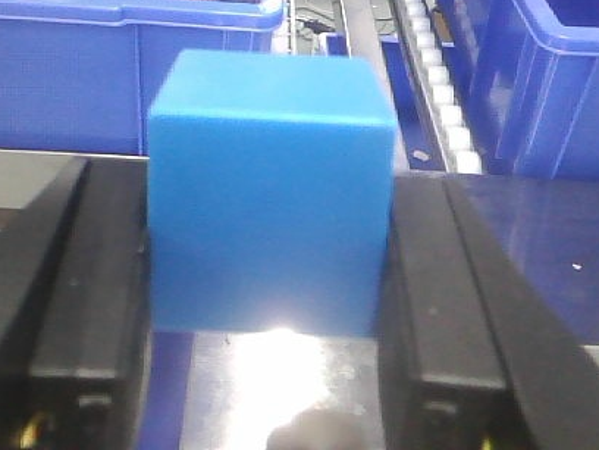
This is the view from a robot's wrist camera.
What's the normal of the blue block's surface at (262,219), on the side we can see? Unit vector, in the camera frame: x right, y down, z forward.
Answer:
[0.03, 0.67, -0.75]
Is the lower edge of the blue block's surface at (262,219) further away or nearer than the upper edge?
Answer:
Further away.
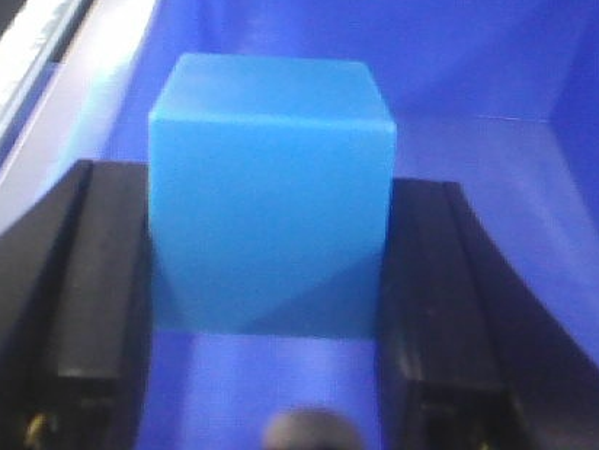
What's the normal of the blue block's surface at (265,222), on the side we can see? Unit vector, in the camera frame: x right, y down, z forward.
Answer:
[0.03, 0.58, -0.82]
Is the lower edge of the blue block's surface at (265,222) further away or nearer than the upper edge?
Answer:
Further away.
